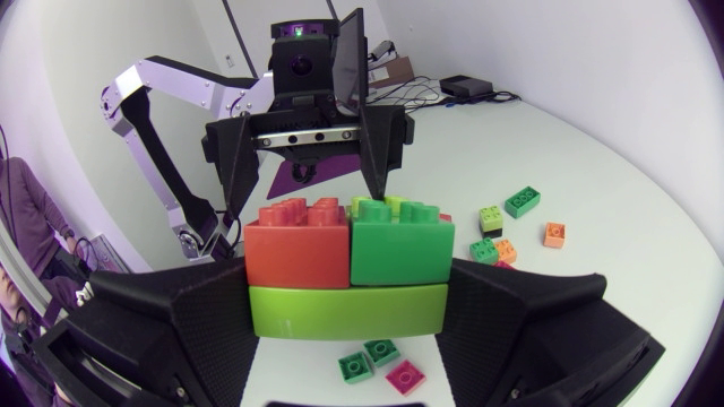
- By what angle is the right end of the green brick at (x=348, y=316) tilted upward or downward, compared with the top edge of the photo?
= Upward by 1°.
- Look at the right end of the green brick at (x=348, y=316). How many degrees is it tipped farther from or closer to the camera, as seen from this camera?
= Farther from the camera by 1°.
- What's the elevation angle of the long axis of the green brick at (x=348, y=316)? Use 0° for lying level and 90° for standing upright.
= 19°.
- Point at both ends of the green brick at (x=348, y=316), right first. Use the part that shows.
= (x=449, y=308) and (x=248, y=311)
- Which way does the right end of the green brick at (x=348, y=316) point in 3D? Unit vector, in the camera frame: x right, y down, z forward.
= (1.00, -0.01, 0.07)
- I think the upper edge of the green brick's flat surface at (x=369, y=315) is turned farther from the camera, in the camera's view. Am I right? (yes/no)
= No.
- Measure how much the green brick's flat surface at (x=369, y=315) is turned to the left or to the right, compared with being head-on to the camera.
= To the right by 8°.
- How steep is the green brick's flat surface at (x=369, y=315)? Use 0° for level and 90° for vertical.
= 67°.
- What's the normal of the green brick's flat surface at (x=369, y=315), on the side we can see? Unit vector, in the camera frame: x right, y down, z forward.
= (0.10, 0.18, -0.98)
